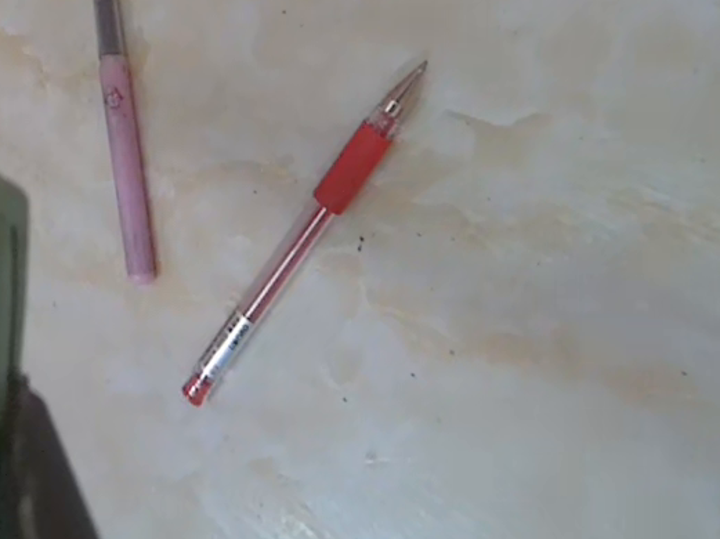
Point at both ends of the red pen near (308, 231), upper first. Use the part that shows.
(428, 62) and (187, 400)
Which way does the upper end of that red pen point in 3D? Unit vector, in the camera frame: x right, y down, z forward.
(0.59, -0.74, -0.32)
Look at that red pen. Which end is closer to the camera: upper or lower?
upper
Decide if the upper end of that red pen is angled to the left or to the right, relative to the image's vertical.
right
